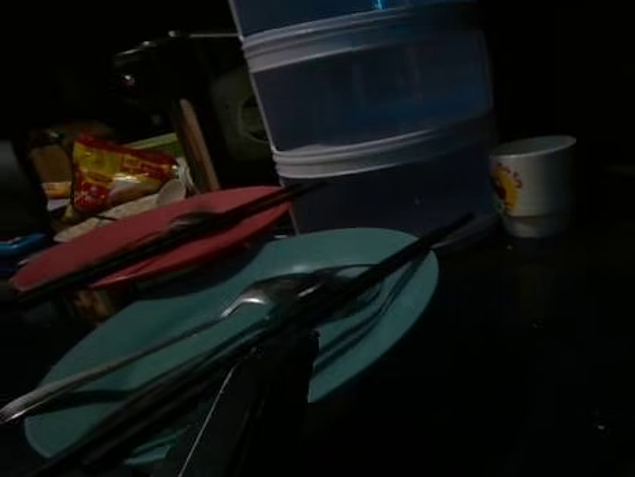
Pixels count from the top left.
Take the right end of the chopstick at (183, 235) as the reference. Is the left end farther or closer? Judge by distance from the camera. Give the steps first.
Ends: left (14, 303); right (322, 179)
Axis, right to left (right, down, forward): x=-0.77, y=0.38, z=-0.51
Result: closer
